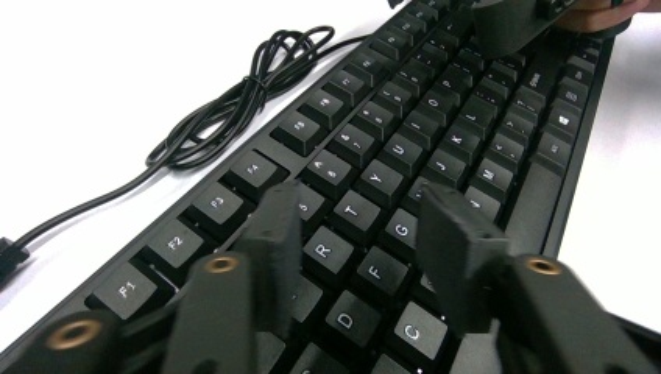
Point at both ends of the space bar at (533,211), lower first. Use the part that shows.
(520,256) and (547,164)
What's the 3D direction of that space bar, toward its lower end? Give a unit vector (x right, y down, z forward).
(-0.52, 0.69, -0.51)
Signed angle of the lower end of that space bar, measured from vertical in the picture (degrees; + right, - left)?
-16
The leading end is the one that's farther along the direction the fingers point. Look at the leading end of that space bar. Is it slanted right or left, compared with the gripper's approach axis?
Right
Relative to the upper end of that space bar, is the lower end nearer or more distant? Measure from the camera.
Nearer
